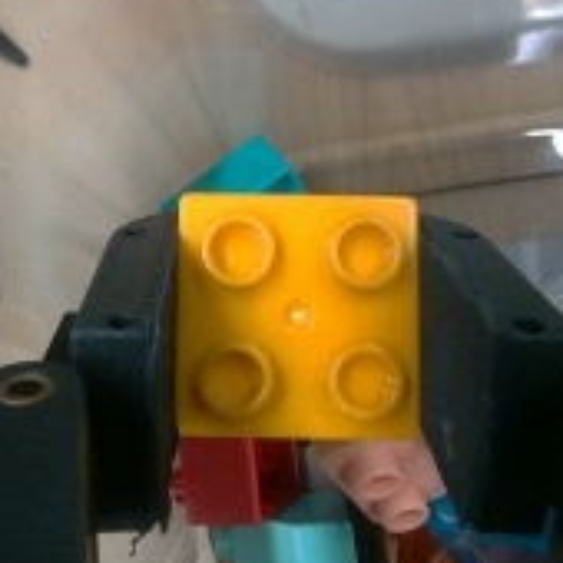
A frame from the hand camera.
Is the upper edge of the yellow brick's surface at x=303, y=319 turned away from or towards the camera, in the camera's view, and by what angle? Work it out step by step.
Normal (right, down, forward): (0.05, -0.01, -1.00)
Result: Towards the camera by 3°.
